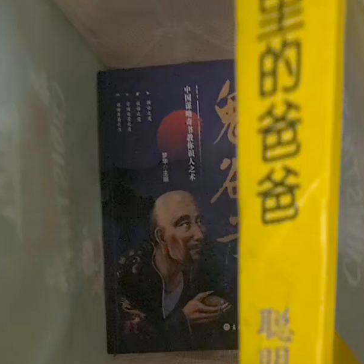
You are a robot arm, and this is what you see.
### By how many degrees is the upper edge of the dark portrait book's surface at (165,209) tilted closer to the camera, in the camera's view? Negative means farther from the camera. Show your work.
Normal (right, down, forward): (-0.24, -0.17, -0.95)
Result: -7

